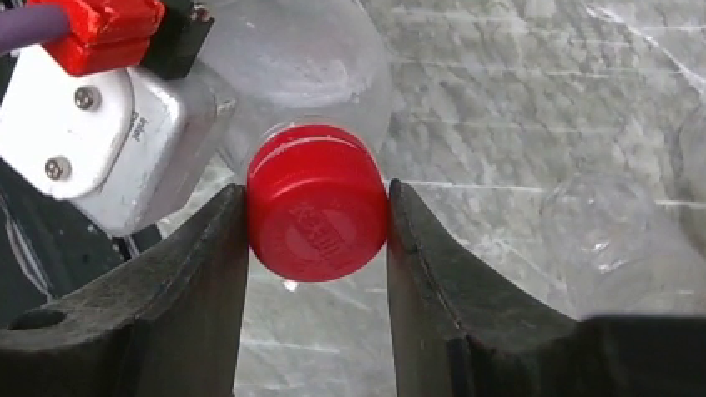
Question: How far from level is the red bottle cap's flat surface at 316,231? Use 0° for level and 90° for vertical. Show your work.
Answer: Normal (right, down, forward): x=0.14, y=0.62, z=-0.77
Up: x=-0.10, y=0.38, z=-0.92
Result: 21°

